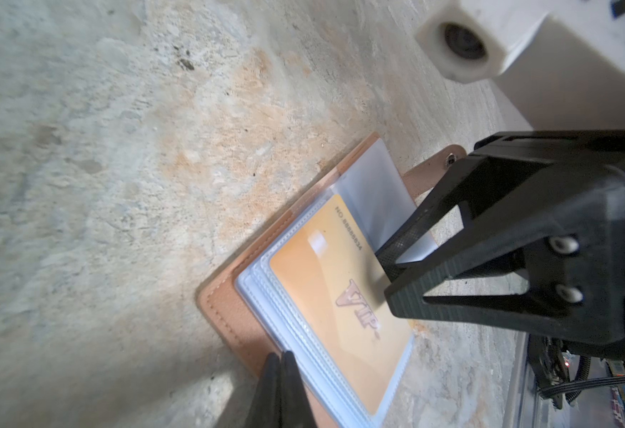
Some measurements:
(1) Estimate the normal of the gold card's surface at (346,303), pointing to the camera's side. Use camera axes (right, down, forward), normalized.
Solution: (0.62, -0.22, -0.76)
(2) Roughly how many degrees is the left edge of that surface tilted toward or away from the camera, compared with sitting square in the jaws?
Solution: 30° toward the camera
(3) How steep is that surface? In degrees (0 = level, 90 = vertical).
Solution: 3°
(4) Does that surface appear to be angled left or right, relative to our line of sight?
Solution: Right
